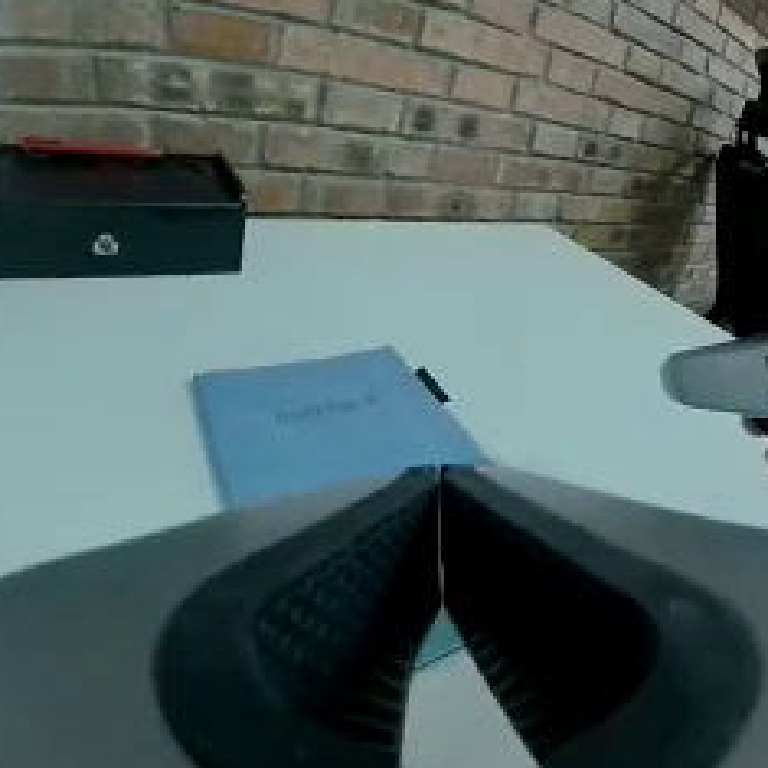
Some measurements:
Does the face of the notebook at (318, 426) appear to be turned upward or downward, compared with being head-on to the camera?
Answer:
Upward
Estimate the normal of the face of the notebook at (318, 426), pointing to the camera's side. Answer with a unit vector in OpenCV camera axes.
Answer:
x=0.17, y=-0.76, z=-0.63
